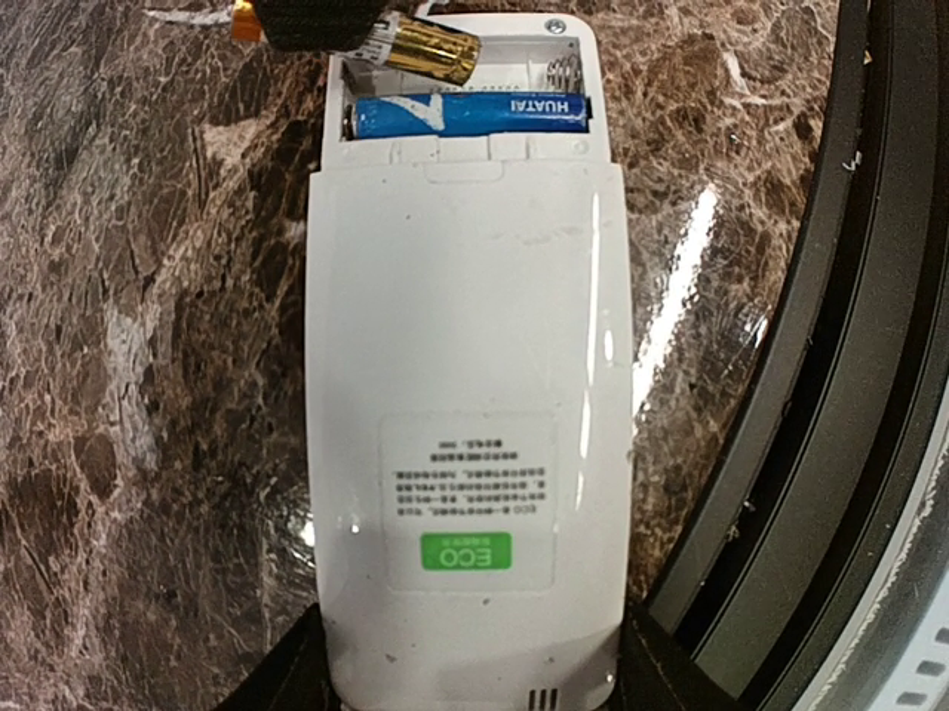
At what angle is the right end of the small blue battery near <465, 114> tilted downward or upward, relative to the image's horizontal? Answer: 2° upward
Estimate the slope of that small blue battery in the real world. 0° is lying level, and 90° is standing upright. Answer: 0°
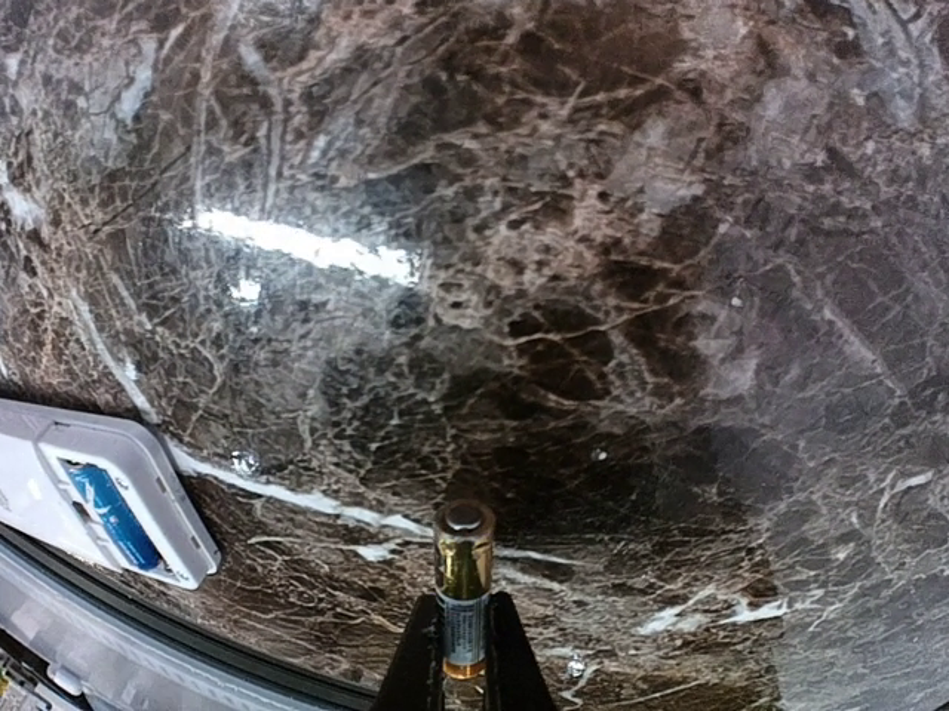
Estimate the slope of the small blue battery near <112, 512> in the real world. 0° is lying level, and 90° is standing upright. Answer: 1°
